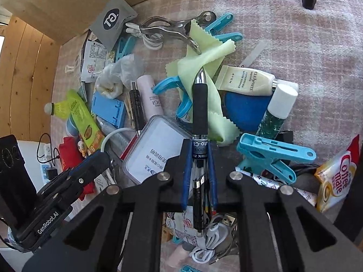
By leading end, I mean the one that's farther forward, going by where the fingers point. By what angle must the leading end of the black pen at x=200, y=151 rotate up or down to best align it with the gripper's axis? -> turn it down by 68 deg
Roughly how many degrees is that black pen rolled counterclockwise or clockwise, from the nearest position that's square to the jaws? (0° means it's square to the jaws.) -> counterclockwise by 1 deg
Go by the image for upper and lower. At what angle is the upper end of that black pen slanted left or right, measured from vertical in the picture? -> left by 1 deg
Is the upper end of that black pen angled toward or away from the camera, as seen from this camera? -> toward
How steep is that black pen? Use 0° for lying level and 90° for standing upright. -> 1 deg
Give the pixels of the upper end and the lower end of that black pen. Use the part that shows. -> x=199, y=68 and x=201, y=232
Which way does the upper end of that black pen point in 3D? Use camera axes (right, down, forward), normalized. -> (-0.01, -1.00, -0.08)
